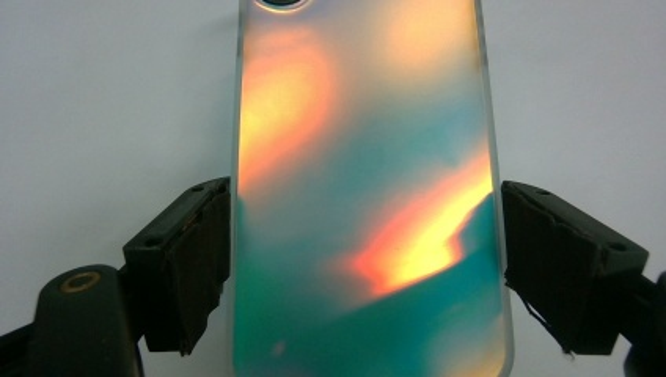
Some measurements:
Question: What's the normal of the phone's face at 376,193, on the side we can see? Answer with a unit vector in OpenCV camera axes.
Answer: [0.04, -0.19, -0.98]

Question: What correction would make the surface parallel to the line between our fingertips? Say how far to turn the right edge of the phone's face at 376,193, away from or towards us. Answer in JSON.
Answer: {"turn": "towards", "degrees": 2}

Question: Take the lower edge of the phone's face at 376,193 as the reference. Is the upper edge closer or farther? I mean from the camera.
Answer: Farther

